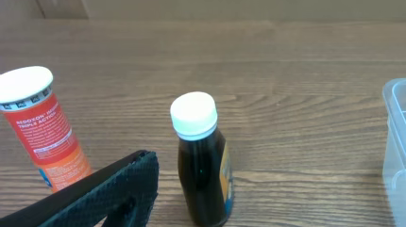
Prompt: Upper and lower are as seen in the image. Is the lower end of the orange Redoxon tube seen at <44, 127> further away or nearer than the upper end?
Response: further away

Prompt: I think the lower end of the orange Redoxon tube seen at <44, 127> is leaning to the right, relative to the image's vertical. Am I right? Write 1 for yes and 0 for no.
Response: 1

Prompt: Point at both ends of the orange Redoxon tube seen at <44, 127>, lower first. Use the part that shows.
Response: <70, 184> and <18, 69>

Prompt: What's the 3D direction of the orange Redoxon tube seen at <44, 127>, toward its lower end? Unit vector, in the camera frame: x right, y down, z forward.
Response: (0.10, 0.77, 0.63)

